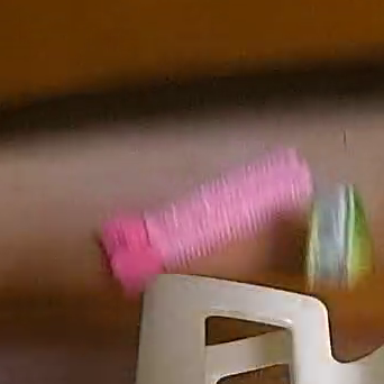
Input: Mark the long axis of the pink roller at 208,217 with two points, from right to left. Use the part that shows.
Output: 309,171 and 108,264
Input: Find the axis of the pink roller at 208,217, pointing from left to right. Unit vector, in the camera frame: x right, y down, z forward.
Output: (0.90, -0.41, 0.15)
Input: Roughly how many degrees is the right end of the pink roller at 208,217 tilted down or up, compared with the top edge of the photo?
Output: 25 degrees up
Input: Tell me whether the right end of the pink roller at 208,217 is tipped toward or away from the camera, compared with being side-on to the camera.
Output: Away
